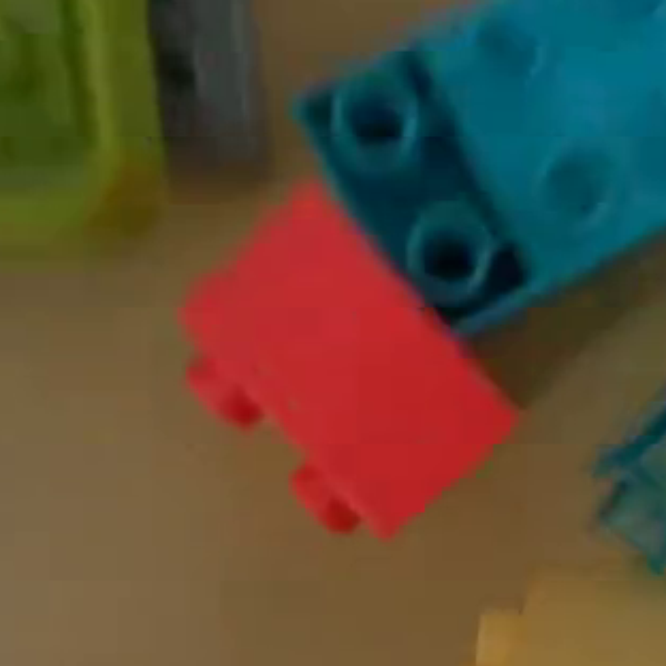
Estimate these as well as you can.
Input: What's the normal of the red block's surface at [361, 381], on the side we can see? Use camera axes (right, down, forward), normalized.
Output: x=-0.21, y=-0.05, z=-0.98
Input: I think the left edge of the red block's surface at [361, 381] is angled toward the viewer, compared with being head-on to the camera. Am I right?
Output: Nope
